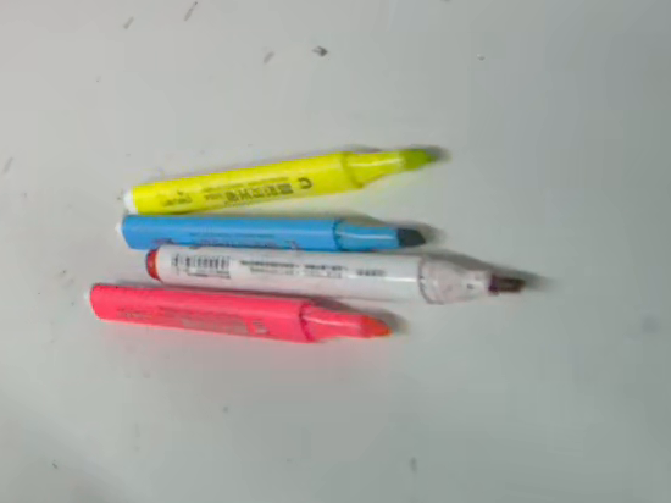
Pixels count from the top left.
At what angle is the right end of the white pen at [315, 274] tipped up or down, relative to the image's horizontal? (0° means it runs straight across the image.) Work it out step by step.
Ends: right [521, 285]; left [146, 264]
Result: 3° down.
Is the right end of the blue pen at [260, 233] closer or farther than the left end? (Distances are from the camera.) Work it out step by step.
Ends: right [423, 238]; left [121, 228]
Axis, left to right (right, down, forward): x=0.90, y=-0.01, z=-0.43
Result: Closer.
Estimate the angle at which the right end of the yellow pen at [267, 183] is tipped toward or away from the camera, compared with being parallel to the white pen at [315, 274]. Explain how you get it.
Ends: right [432, 159]; left [125, 204]
Axis, left to right (right, down, forward): x=0.92, y=-0.14, z=-0.36
Other ends: right [521, 285]; left [146, 264]
Other axis, left to right: x=0.92, y=-0.03, z=-0.40
Result: 3° away.
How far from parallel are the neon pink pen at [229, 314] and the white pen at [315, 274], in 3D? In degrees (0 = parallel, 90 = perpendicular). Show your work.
Ends: right [390, 328]; left [90, 301]
Axis, left to right (right, down, forward): x=0.90, y=-0.04, z=-0.43
Other ends: right [521, 285]; left [146, 264]
Other axis, left to right: x=0.92, y=-0.03, z=-0.40
Result: 2°.
